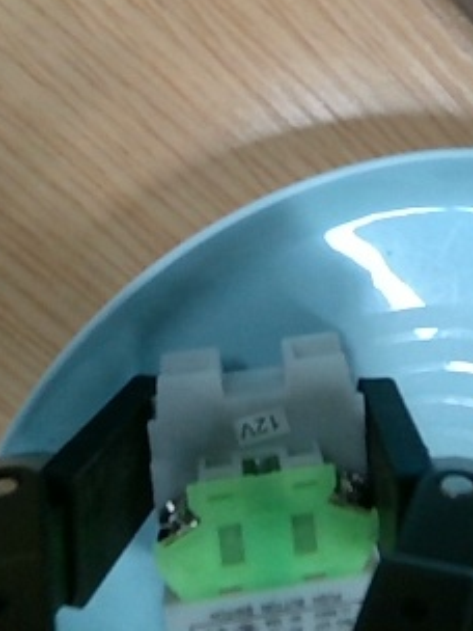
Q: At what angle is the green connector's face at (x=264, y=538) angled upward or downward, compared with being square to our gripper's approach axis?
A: 1 degree downward
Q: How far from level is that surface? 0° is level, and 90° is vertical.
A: 5 degrees
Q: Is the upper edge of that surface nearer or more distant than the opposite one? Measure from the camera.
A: nearer
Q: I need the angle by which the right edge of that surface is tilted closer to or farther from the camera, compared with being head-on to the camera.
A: 8 degrees farther from the camera
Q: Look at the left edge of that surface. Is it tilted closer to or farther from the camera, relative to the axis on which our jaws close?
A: closer to the camera
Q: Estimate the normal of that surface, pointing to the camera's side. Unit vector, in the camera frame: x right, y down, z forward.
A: x=0.08, y=0.30, z=-0.95
